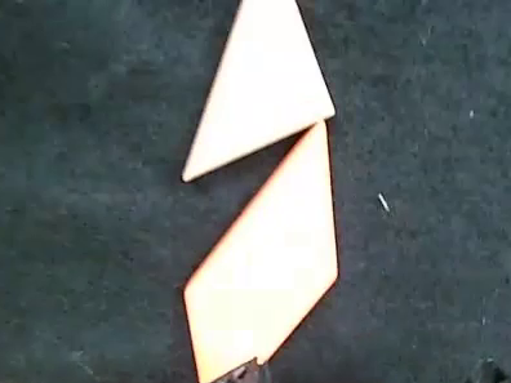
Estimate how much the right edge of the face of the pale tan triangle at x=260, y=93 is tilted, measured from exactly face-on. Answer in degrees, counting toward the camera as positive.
-2

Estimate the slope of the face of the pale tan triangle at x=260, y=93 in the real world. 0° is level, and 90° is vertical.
0 degrees

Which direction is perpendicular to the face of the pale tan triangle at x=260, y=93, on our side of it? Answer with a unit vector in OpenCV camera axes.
(0.02, 0.17, -0.99)

